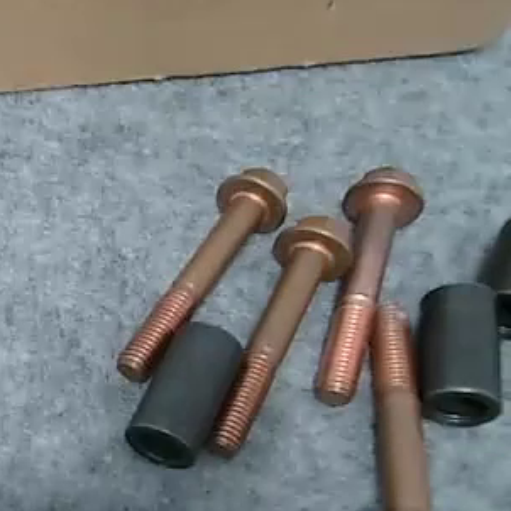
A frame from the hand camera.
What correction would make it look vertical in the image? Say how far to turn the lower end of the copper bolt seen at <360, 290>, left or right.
turn it right by 14 degrees
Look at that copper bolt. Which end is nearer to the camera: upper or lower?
lower
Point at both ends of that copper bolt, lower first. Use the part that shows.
<331, 405> and <390, 168>
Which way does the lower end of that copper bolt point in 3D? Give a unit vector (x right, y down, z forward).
[-0.21, 0.75, -0.62]
